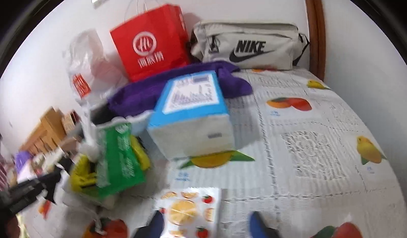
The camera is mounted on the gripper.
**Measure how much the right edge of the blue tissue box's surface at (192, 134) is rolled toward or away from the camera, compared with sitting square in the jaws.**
3° away.

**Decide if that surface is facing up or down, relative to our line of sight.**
Down.

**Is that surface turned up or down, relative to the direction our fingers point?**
Down.

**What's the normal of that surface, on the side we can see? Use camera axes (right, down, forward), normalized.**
x=0.03, y=0.54, z=-0.84

